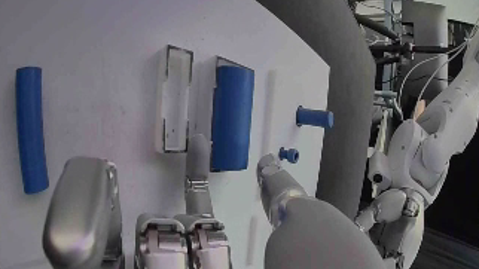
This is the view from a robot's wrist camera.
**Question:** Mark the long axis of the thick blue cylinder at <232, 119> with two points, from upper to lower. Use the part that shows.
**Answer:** <236, 66> and <228, 171>

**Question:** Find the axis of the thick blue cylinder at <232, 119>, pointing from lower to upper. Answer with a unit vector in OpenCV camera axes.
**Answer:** x=0.09, y=-0.99, z=-0.07

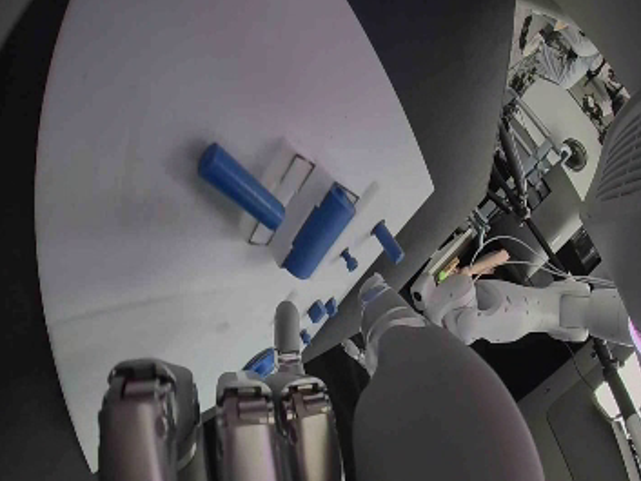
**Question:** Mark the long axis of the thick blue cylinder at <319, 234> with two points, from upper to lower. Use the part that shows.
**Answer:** <347, 195> and <292, 274>

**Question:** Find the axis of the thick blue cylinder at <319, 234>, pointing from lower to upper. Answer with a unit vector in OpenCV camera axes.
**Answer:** x=0.62, y=-0.71, z=-0.34

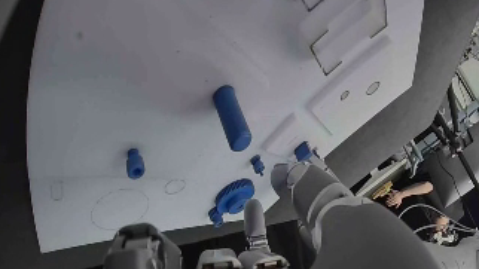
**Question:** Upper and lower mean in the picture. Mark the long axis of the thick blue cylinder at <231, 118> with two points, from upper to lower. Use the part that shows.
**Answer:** <220, 88> and <243, 148>

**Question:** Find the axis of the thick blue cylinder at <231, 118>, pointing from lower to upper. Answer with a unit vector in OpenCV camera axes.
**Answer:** x=-0.37, y=-0.75, z=0.55

